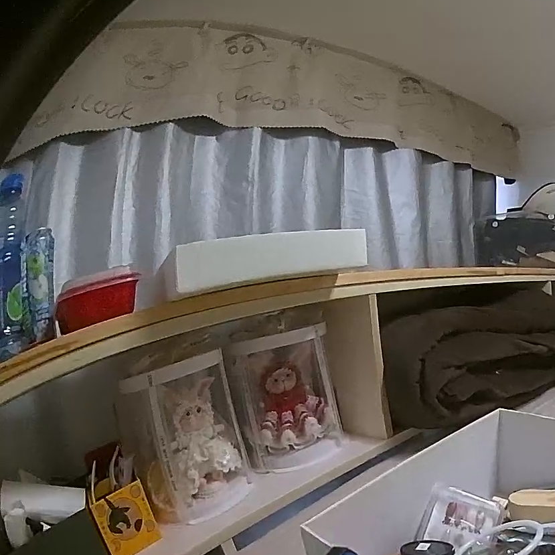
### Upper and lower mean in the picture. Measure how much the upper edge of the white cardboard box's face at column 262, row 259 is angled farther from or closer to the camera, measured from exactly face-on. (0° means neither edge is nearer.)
1° closer to the camera.

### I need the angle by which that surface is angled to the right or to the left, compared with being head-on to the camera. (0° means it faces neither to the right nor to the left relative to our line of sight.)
22° to the right.

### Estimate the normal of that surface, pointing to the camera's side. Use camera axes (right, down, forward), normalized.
[0.41, 0.06, -0.91]

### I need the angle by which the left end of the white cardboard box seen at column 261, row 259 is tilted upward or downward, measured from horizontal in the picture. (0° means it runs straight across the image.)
8° downward.

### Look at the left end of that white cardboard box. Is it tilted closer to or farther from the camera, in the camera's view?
Closer to the camera.

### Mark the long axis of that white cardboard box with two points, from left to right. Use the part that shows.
column 158, row 278 and column 367, row 249

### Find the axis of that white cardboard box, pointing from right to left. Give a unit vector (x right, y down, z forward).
[-0.91, 0.09, -0.41]

